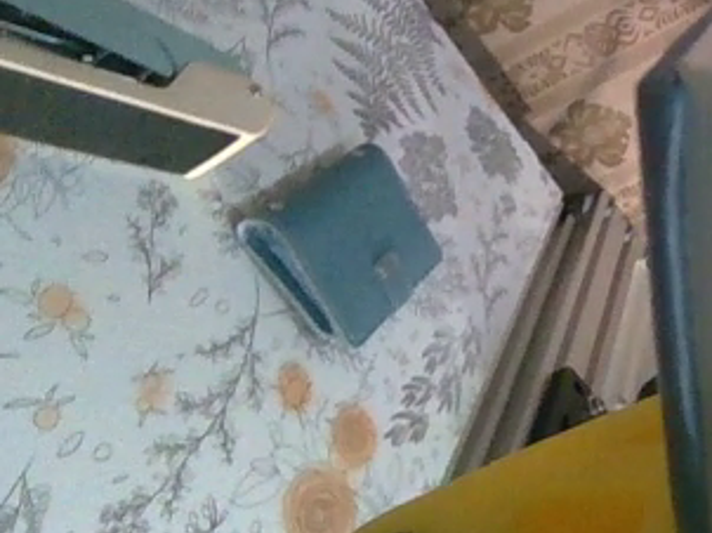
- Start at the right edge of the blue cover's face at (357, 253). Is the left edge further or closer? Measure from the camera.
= closer
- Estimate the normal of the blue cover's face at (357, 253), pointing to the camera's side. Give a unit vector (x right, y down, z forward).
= x=0.73, y=-0.30, z=-0.61
